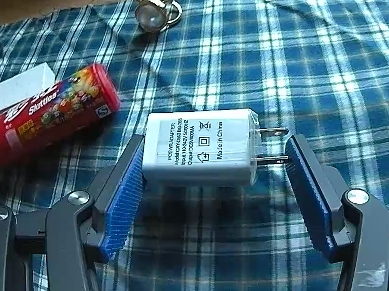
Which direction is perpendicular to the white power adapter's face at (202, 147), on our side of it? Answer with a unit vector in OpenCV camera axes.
x=-0.18, y=-0.35, z=-0.92
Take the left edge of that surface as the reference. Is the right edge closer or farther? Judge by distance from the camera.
closer
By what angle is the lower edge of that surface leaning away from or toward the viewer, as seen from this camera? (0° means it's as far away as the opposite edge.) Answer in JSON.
{"direction": "toward", "degrees": 21}
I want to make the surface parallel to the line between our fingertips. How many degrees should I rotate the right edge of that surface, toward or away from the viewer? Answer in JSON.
{"turn": "away", "degrees": 6}
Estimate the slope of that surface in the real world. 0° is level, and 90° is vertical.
5°
